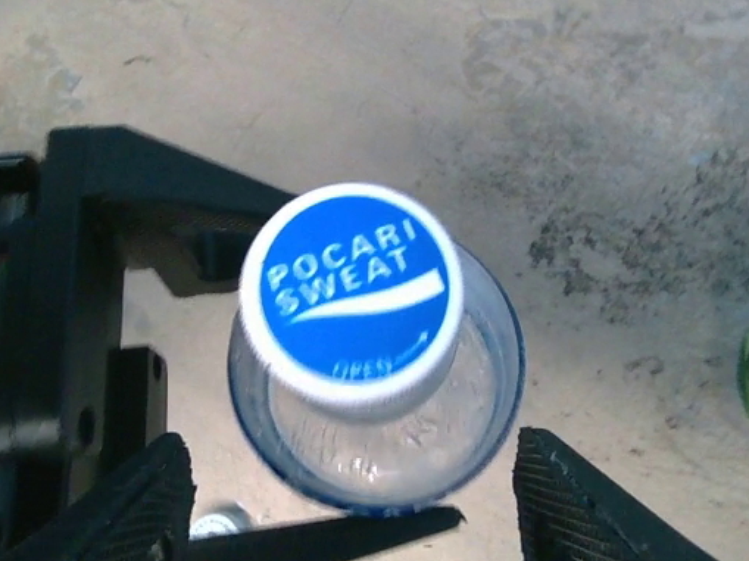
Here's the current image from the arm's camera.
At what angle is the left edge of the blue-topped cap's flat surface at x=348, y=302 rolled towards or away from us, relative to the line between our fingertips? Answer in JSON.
{"direction": "towards", "degrees": 2}
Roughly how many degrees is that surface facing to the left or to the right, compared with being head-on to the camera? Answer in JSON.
{"direction": "right", "degrees": 1}
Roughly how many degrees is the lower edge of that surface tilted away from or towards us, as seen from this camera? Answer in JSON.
{"direction": "towards", "degrees": 14}
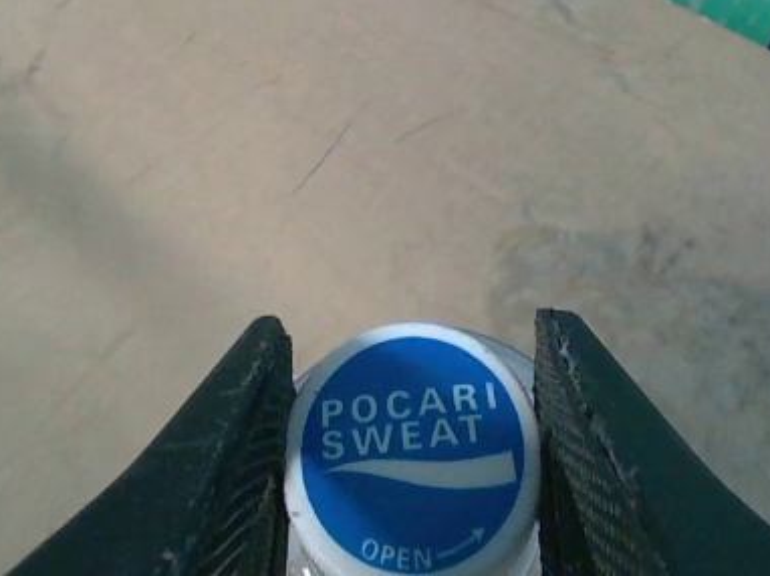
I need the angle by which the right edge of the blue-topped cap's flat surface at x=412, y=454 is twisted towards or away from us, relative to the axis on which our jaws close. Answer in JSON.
{"direction": "none", "degrees": 0}
